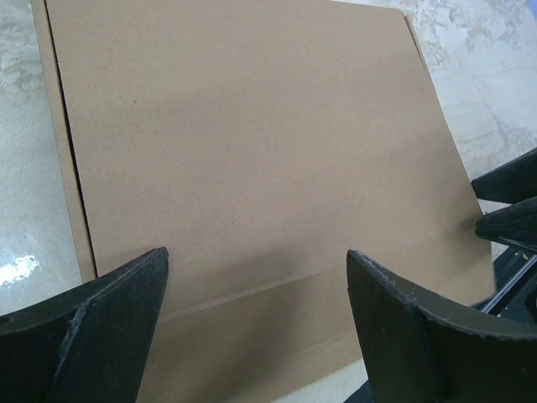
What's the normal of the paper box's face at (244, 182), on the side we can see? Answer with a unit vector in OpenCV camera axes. [0.37, -0.23, -0.90]
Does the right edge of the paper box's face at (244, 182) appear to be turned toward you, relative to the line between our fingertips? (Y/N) N
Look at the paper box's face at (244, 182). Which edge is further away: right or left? right
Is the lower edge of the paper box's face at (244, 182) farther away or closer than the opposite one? closer
